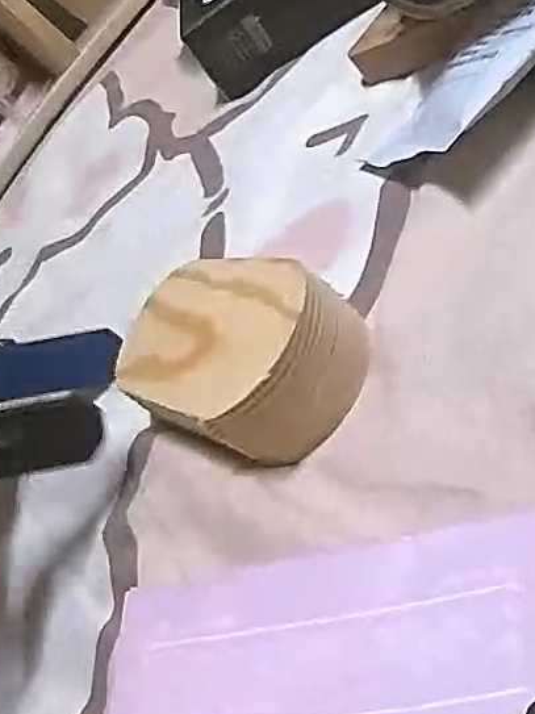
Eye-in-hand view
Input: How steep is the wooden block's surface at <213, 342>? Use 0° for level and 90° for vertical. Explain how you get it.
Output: Normal (right, down, forward): [-0.71, -0.49, -0.50]
Up: [-0.69, -0.55, -0.46]
Result: 4°
